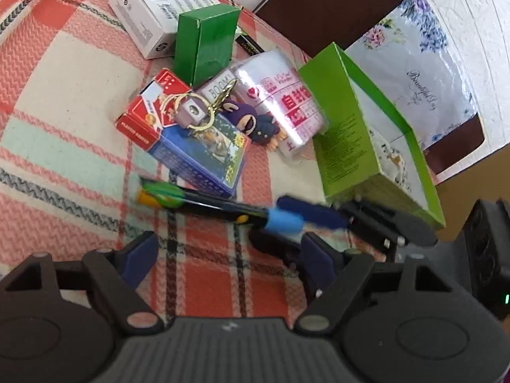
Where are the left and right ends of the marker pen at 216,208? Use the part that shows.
129,187 and 303,226
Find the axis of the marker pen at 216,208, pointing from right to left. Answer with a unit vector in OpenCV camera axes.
[-0.77, -0.22, -0.60]
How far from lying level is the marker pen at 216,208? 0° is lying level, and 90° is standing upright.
3°
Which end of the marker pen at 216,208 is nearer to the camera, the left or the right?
left
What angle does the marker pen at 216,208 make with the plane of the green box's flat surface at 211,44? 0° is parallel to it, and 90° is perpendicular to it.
44°
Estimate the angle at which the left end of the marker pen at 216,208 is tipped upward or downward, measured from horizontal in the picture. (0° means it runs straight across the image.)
up by 13°
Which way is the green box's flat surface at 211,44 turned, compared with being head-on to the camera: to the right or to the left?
right
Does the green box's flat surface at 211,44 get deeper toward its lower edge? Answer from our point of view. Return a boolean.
true
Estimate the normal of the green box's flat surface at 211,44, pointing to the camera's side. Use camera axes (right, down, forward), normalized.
[0.89, 0.44, -0.13]
